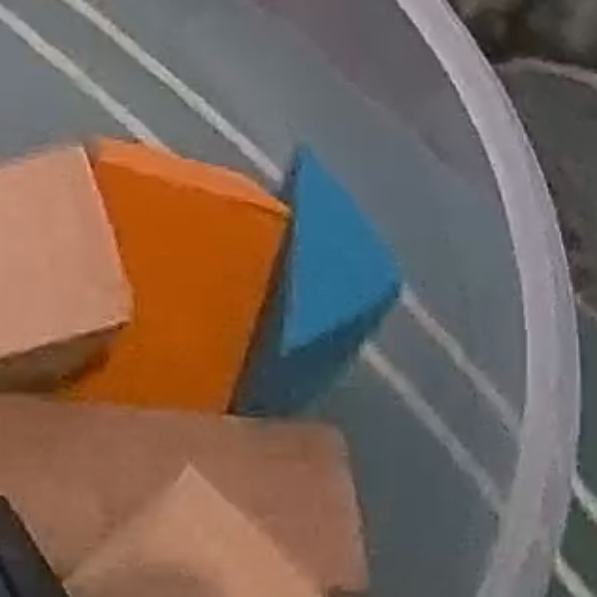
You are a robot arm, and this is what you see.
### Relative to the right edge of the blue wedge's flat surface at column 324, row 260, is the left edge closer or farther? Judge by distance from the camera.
closer

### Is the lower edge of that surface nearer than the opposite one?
yes

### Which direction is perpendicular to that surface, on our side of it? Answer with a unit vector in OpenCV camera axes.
(0.45, -0.48, -0.76)

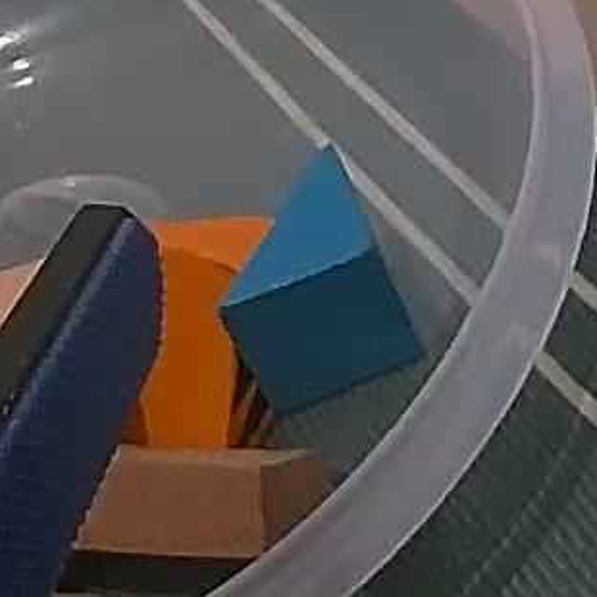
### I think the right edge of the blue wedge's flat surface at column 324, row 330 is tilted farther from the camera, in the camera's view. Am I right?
yes

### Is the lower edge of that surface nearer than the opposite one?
no

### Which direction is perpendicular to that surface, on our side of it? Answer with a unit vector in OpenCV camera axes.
(0.23, 0.69, -0.69)

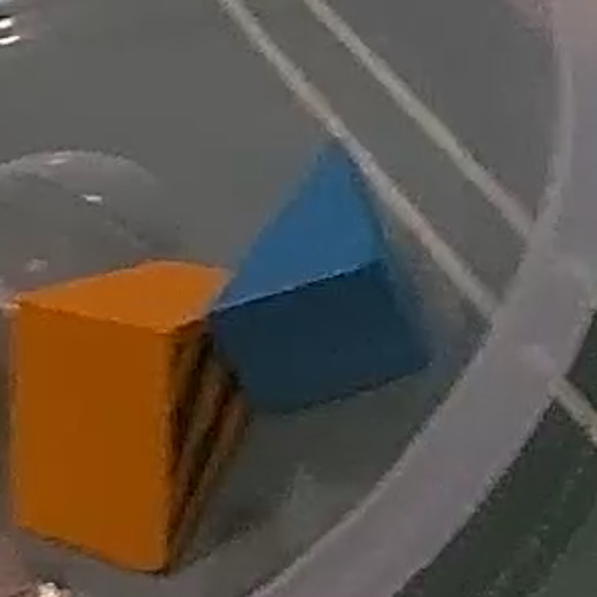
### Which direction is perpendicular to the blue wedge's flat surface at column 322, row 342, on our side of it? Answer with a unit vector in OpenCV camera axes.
(0.20, 0.73, -0.65)

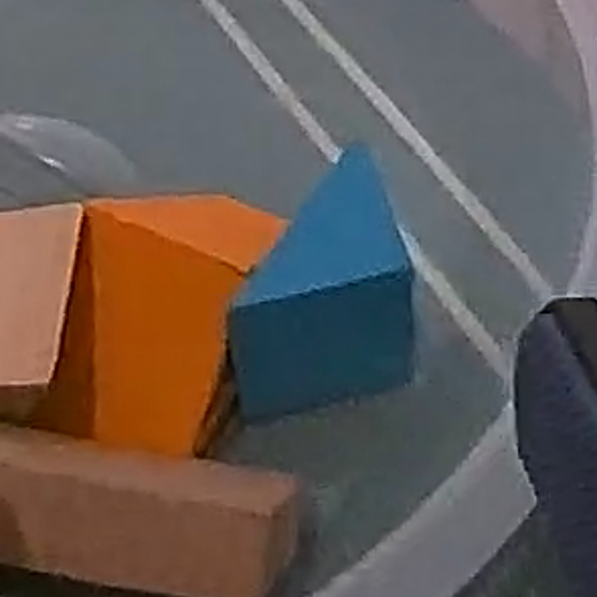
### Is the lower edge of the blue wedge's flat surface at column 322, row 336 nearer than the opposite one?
no

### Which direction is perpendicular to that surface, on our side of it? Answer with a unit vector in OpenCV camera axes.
(0.25, 0.75, -0.61)

